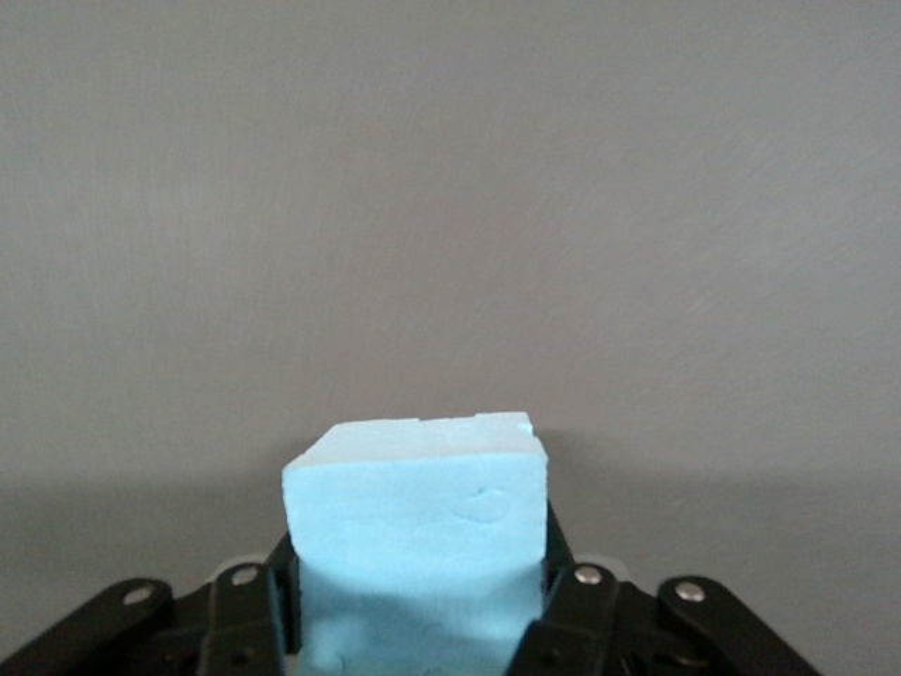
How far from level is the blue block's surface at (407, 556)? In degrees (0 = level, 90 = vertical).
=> 10 deg.
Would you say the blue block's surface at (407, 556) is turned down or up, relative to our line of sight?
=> Down.
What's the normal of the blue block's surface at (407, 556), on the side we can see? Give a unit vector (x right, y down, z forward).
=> x=-0.03, y=0.15, z=-0.99
